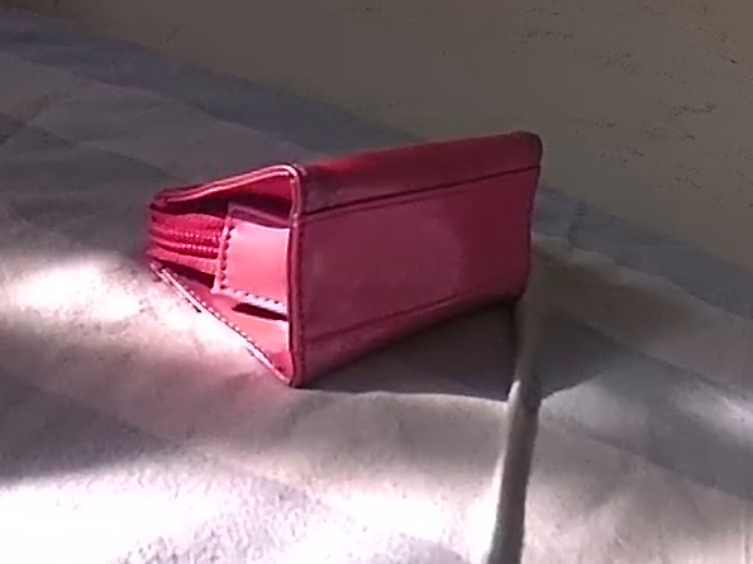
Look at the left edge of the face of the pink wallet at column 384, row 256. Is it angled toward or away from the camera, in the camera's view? Toward.
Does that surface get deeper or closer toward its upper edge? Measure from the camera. Closer.
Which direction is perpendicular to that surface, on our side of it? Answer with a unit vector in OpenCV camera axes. (0.70, 0.22, -0.67)
